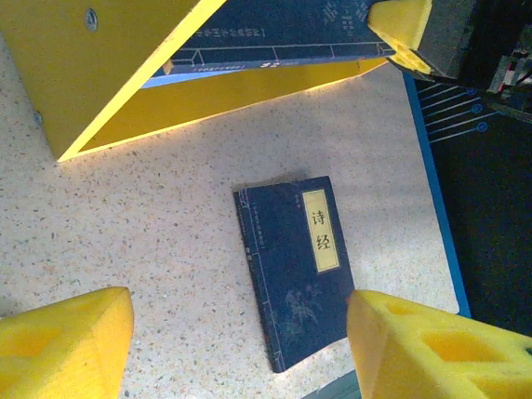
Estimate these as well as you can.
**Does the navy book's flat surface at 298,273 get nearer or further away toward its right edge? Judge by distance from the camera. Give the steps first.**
Normal (right, down, forward): (0.58, -0.16, -0.80)
Result: Further away.

